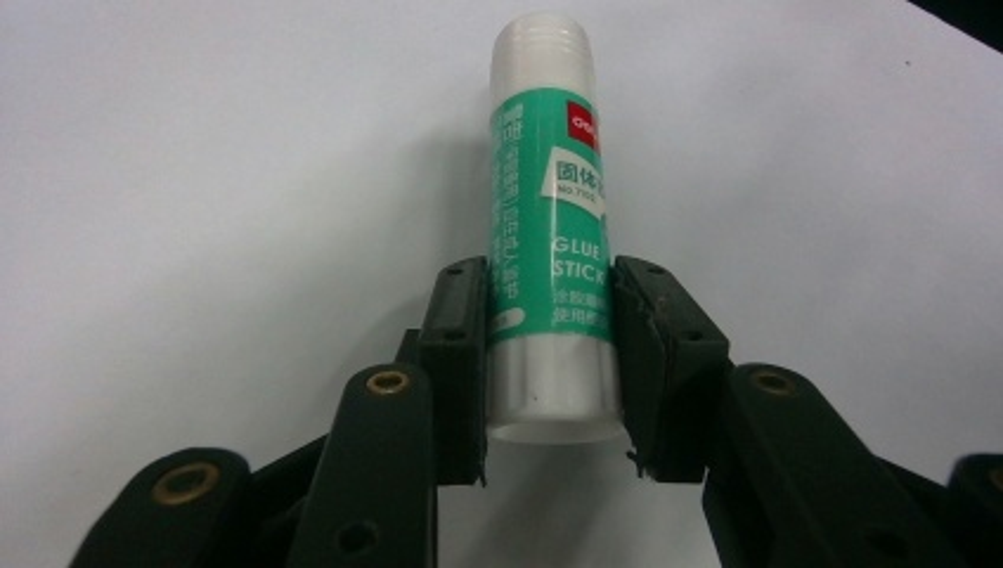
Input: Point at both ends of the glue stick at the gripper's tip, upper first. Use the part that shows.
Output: x=542, y=13 and x=555, y=441
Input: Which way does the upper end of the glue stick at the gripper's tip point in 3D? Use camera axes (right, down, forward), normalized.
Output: x=0.01, y=-0.93, z=0.36
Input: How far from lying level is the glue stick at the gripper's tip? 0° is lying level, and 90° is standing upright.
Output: 5 degrees
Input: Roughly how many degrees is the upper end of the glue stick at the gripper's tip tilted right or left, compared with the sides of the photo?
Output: Left by 2 degrees
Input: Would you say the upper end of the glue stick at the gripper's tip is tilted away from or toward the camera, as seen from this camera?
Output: Away
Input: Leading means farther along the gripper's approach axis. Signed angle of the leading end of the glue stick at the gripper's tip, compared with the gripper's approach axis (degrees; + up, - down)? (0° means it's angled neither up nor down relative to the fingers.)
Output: 52
